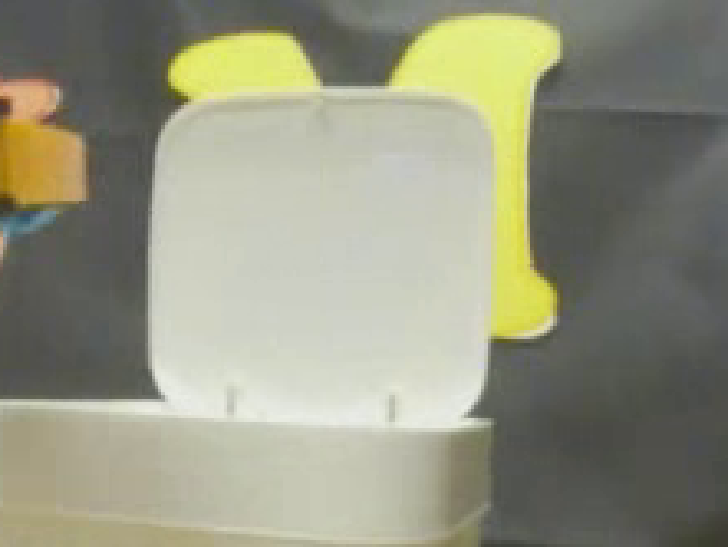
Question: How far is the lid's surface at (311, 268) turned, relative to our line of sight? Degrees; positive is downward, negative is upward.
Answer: -3

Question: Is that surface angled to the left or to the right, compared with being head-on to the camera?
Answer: Left

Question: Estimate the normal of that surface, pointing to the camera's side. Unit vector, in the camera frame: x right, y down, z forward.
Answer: [-0.25, -0.04, -0.97]

